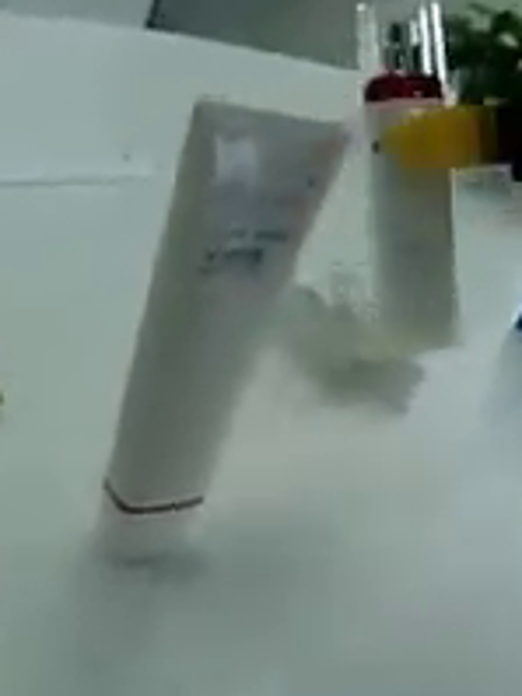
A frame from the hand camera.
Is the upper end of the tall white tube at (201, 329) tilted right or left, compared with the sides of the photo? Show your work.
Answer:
Ends: upper (273, 102); lower (140, 560)
Result: right
